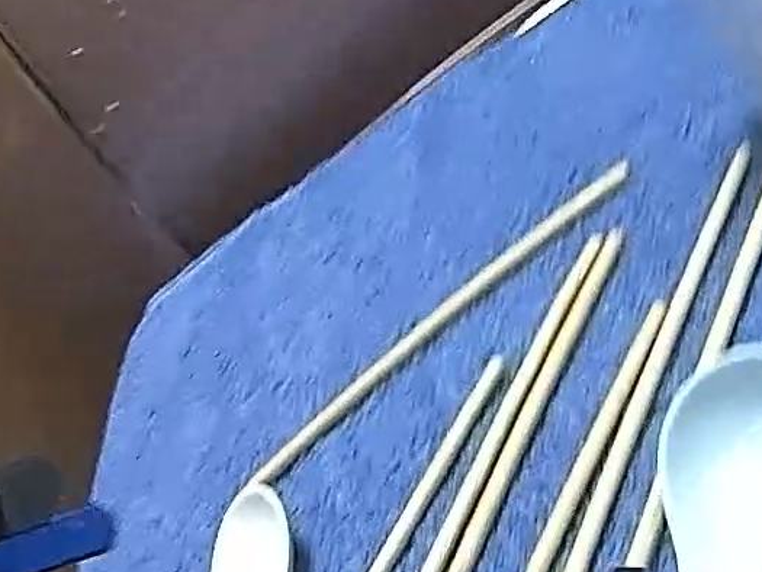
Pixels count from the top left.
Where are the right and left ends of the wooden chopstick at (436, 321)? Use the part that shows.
(629, 166) and (253, 486)
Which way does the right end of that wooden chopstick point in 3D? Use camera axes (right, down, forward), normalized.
(0.76, -0.63, -0.15)
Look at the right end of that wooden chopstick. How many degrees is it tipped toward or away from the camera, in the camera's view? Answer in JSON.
{"direction": "toward", "degrees": 8}
